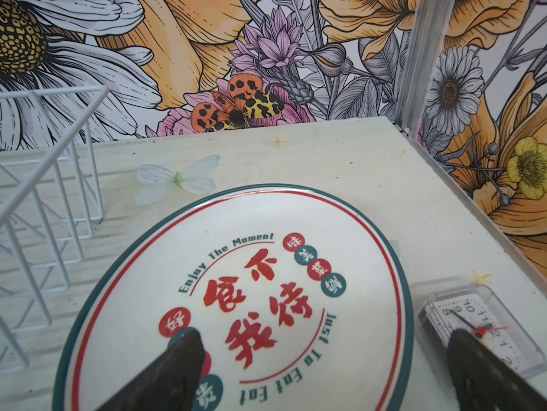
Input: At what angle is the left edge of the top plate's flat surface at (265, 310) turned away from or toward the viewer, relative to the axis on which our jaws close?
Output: toward the viewer by 1°
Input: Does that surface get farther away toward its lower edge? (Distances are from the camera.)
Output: no
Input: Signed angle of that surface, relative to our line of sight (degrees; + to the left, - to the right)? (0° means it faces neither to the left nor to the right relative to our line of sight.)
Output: 10
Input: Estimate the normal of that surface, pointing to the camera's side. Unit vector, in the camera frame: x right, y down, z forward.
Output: [-0.13, -0.73, -0.68]
